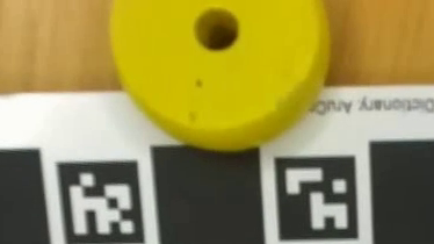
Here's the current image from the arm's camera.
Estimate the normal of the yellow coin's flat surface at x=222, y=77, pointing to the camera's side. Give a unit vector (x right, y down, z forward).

(-0.24, -0.31, -0.92)

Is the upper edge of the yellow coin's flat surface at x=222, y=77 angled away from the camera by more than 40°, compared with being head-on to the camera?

no

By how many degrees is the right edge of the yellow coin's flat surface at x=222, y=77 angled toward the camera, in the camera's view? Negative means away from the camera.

14

